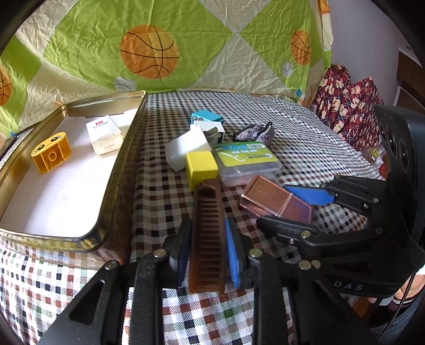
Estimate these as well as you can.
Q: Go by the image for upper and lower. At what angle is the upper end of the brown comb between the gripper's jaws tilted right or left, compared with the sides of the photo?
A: 0 degrees
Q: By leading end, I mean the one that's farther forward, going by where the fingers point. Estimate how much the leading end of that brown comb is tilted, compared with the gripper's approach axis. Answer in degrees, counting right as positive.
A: 1
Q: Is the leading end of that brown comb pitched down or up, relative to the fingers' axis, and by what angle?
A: 33 degrees up
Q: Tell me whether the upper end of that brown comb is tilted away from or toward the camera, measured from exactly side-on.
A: away
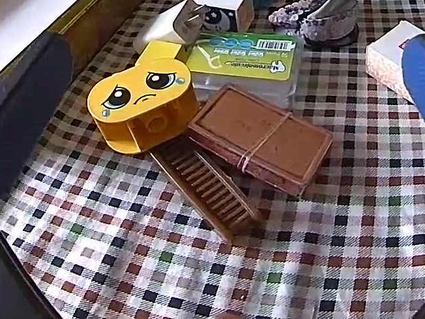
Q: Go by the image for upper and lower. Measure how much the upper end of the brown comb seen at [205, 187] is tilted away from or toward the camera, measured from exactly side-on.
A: 28 degrees away
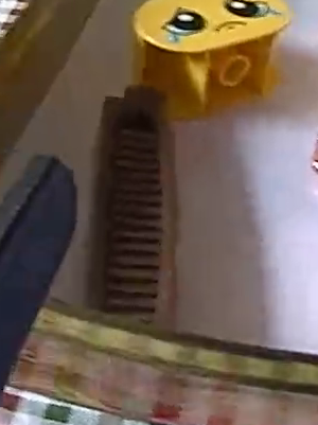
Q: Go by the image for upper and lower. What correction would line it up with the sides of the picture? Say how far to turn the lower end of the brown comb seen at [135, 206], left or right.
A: turn it 1 degree right
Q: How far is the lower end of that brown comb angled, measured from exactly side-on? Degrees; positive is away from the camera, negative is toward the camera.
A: -43
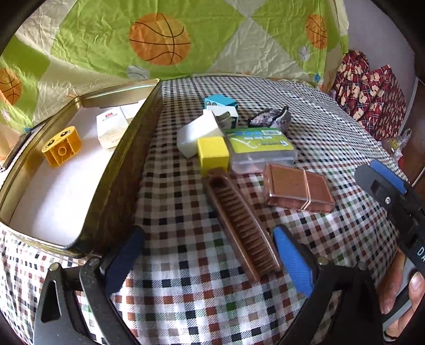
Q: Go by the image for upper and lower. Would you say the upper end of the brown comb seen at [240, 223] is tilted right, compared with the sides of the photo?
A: nope
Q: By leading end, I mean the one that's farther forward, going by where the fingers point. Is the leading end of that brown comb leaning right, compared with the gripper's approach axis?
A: nope
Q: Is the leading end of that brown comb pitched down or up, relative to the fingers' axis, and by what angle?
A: 37 degrees up
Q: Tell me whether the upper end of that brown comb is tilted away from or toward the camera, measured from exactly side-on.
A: away
